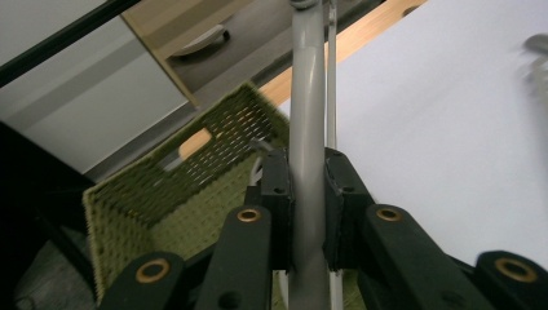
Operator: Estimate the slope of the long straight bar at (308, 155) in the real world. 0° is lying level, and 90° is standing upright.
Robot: 16 degrees
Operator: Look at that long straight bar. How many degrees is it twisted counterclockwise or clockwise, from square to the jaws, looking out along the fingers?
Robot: CW by 2 degrees
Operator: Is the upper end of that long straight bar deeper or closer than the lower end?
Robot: deeper
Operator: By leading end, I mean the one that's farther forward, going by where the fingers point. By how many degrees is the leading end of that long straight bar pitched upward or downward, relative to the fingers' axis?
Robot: up by 55 degrees
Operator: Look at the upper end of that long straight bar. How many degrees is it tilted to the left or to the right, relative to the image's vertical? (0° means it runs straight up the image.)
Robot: 0 degrees
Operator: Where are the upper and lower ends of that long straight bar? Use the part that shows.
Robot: (307, 2) and (309, 309)
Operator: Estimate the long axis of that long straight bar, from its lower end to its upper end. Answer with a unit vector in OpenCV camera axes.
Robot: [0.03, -0.95, 0.30]
